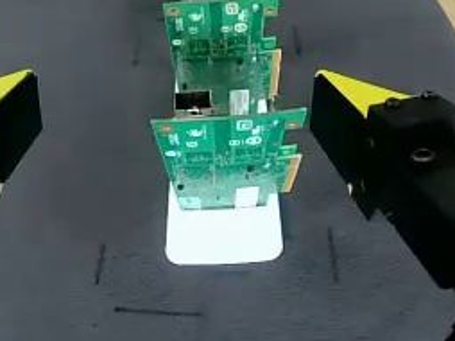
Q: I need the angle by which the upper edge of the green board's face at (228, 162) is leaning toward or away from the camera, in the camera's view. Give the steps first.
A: Normal (right, down, forward): x=0.05, y=0.90, z=-0.43
Result: 63° toward
